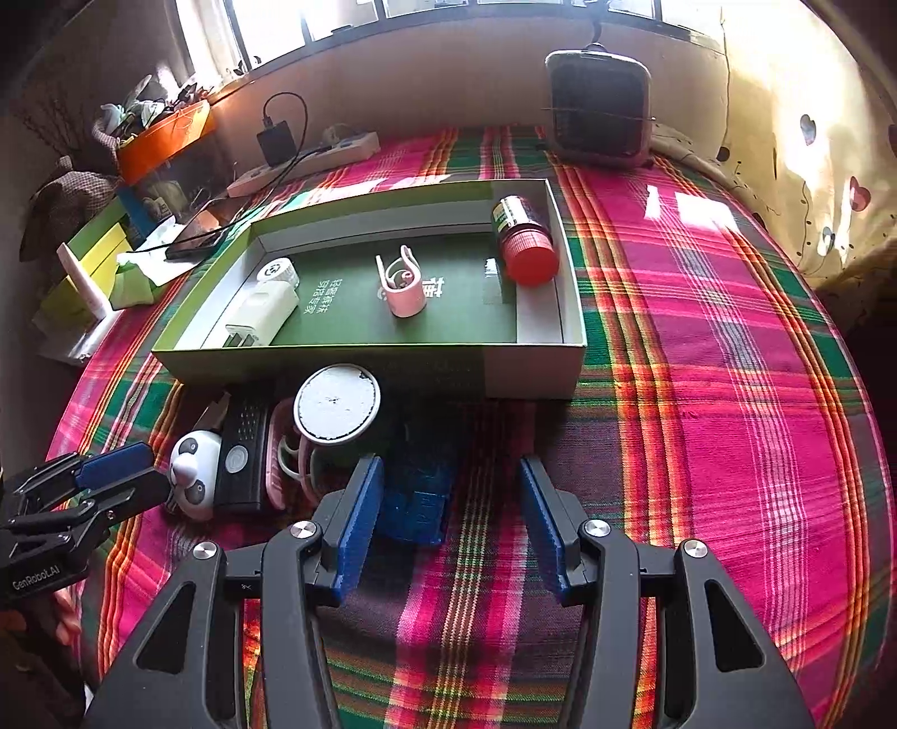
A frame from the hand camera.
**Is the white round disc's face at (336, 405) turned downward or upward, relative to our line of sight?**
Up.

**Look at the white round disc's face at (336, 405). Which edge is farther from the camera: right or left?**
Left.

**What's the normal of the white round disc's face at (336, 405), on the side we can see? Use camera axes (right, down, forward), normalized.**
(-0.08, -0.58, -0.81)

